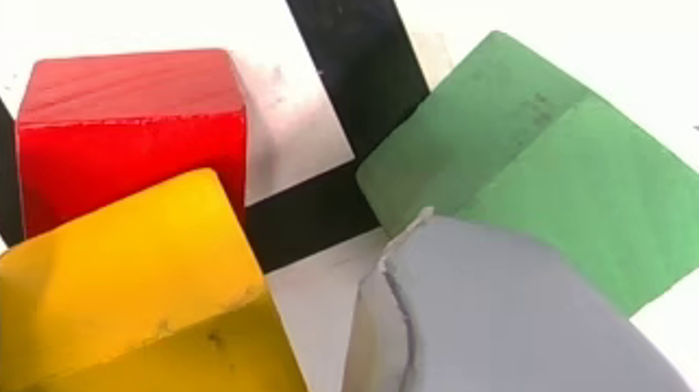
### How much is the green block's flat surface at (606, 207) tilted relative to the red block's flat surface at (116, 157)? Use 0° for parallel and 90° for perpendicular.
2 deg.

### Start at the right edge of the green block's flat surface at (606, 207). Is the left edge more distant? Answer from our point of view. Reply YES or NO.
NO

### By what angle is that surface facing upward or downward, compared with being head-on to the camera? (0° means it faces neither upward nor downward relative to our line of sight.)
Downward by 24 deg.

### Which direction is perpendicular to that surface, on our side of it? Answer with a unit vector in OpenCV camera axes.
(0.21, 0.35, -0.91)

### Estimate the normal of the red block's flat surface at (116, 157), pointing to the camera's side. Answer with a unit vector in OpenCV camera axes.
(0.22, 0.39, -0.90)

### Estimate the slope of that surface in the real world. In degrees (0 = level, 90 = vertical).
2 deg.

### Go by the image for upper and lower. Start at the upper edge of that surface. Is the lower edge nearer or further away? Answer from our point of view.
Further away.

